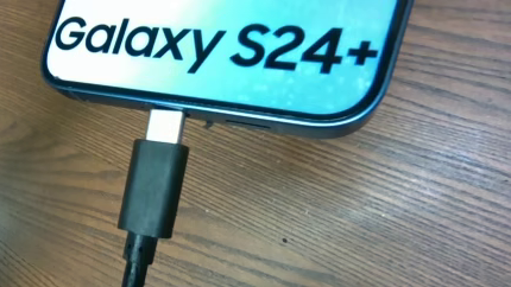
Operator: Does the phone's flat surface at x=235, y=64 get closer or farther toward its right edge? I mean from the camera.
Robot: Closer.
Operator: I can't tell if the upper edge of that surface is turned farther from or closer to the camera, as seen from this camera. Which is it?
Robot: Farther.
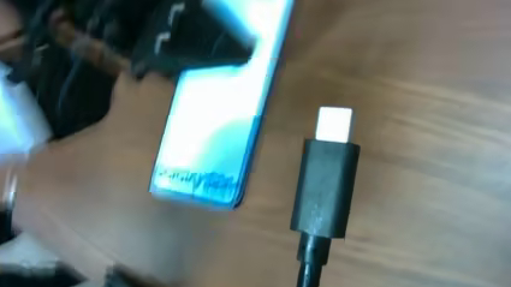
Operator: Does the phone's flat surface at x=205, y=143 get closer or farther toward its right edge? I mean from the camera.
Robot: Closer.
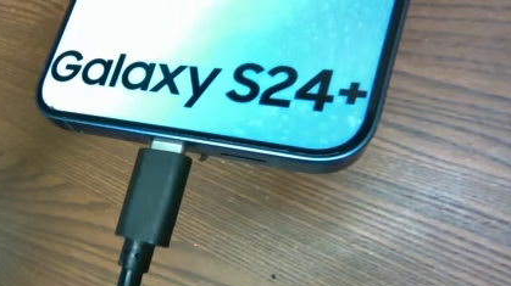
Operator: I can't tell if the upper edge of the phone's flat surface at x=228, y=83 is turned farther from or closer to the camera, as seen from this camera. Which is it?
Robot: Farther.
